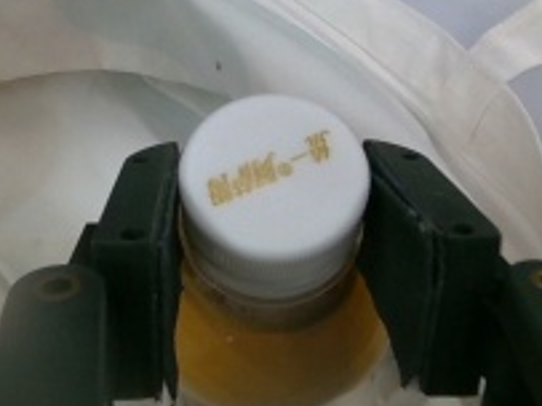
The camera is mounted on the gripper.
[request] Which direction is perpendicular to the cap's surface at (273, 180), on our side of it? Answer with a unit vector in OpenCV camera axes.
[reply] (0.05, -0.54, -0.84)
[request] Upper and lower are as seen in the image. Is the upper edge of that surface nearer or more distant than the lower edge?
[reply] more distant
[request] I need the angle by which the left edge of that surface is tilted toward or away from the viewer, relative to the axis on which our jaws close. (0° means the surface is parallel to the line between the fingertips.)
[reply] away by 2°
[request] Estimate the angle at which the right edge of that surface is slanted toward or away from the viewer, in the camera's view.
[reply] away by 4°
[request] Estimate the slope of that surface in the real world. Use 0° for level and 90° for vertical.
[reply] 8°
